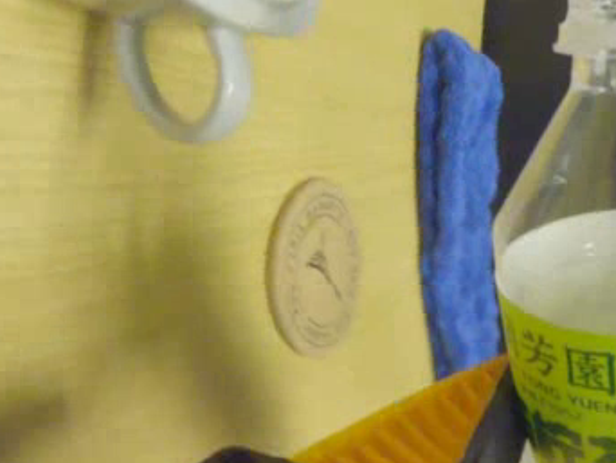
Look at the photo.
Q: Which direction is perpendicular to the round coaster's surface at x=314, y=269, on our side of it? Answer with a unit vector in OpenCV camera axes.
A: [0.86, 0.01, -0.51]
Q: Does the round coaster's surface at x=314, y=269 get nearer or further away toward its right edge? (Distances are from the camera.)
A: further away
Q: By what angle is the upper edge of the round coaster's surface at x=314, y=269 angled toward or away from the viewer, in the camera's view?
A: 3° toward the viewer
